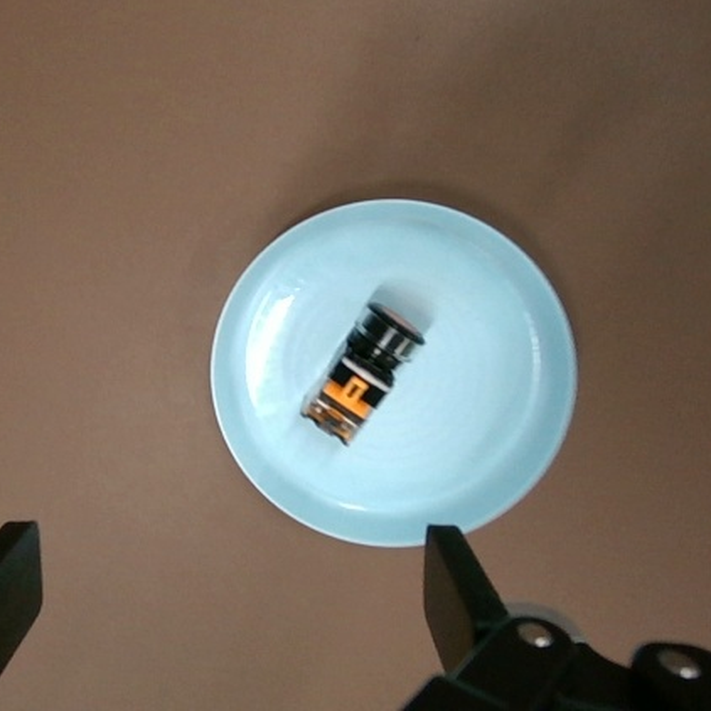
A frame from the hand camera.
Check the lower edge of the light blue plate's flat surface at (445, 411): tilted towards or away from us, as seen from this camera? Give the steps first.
Normal (right, down, forward): x=0.00, y=0.26, z=-0.96
Result: away
